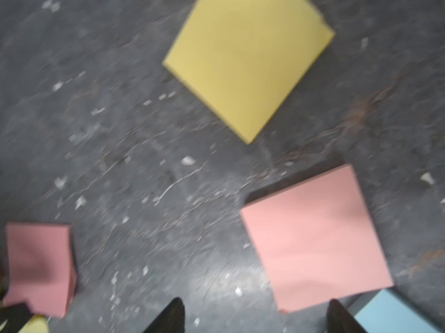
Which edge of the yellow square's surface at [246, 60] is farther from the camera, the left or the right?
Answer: Left.
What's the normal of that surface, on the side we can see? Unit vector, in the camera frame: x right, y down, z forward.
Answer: (-0.45, 0.19, -0.87)
